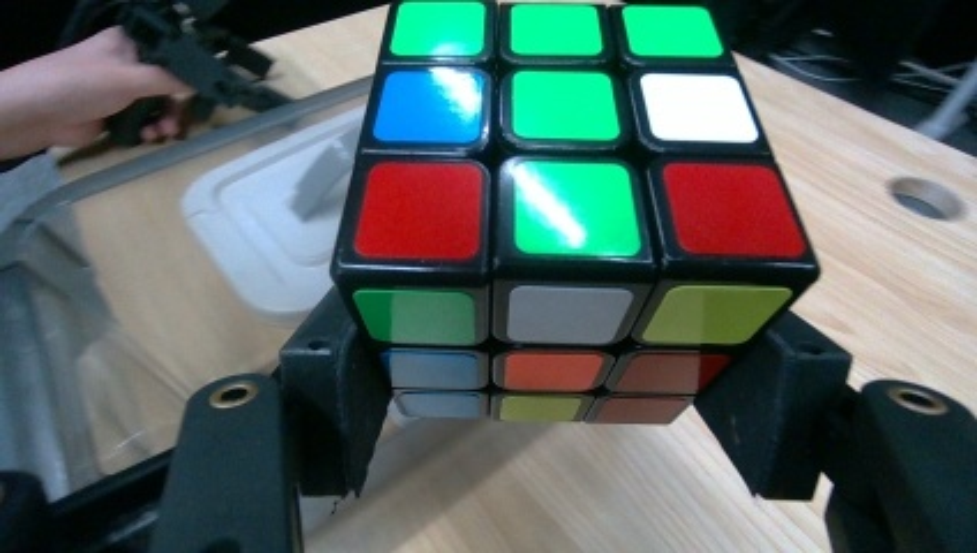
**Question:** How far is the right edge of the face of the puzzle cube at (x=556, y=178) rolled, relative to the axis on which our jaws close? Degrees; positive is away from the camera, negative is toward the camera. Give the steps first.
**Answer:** Normal (right, down, forward): (-0.03, -0.47, -0.88)
Line between the fingertips: (1.00, 0.01, 0.01)
Result: -2

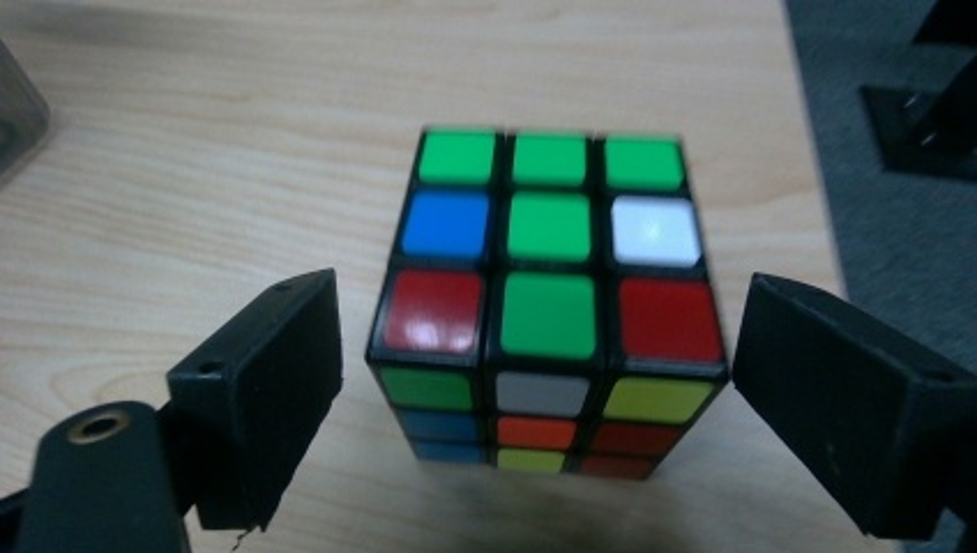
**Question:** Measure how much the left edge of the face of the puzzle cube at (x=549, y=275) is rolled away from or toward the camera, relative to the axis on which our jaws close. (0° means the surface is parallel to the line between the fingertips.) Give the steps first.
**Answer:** Normal (right, down, forward): (-0.03, -0.57, -0.82)
Line between the fingertips: (1.00, 0.01, 0.01)
Result: 2° away from the camera.

